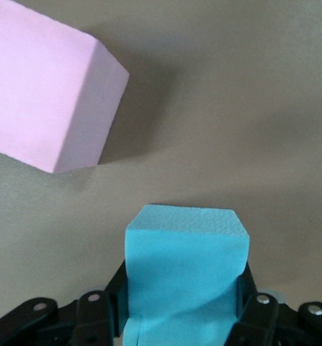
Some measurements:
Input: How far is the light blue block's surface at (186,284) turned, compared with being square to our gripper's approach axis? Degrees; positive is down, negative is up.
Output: 2
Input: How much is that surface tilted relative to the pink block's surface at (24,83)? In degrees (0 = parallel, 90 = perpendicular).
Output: 1 degree
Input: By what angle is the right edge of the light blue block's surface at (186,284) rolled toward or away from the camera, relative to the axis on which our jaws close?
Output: 2 degrees away
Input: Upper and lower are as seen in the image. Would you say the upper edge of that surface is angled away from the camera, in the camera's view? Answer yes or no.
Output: no
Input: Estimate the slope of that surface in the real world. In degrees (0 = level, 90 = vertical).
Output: 1 degree
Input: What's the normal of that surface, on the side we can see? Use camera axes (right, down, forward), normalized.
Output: [-0.11, 0.10, -0.99]
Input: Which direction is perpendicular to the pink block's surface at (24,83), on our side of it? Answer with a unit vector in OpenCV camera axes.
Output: [-0.10, 0.12, -0.99]
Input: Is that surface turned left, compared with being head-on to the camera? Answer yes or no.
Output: yes
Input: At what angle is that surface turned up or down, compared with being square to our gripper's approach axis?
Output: 2 degrees down
